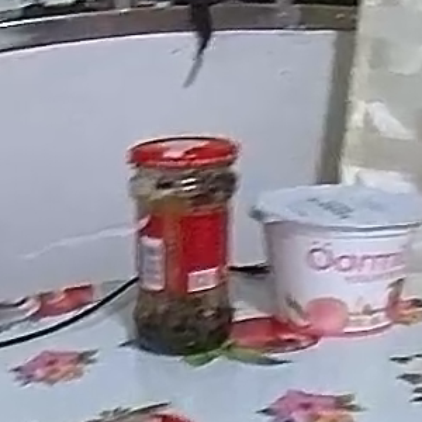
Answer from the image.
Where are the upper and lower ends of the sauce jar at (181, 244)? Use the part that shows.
(186, 136) and (179, 353)
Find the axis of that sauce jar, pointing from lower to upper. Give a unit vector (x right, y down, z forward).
x=0.03, y=-0.96, z=-0.26
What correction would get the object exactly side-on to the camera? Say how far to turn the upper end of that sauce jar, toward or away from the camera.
turn it 18 deg away from the camera
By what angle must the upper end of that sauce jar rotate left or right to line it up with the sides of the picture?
turn it 2 deg left
